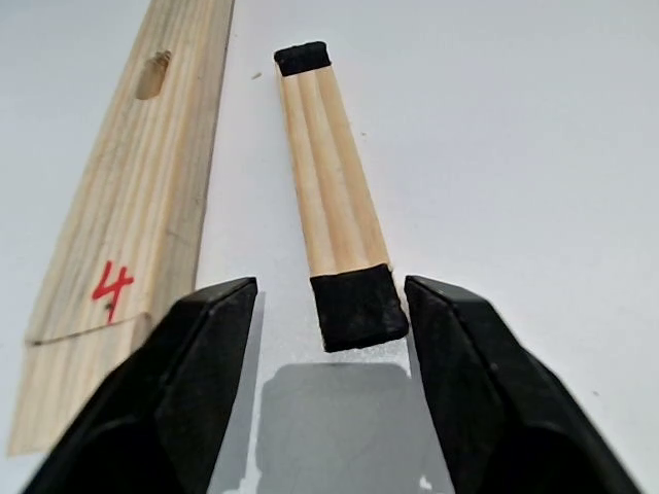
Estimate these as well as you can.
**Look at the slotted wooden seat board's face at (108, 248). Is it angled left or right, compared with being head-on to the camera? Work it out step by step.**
Normal (right, down, forward): x=-0.16, y=-0.50, z=-0.85
Result: left

